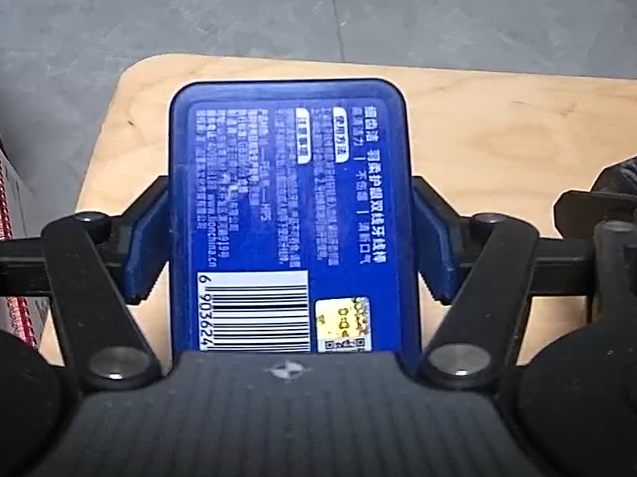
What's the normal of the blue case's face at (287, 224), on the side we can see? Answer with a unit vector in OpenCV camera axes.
[0.03, -0.05, -1.00]
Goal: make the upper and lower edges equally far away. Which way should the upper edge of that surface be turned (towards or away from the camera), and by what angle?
Turn it towards the camera by 5°.
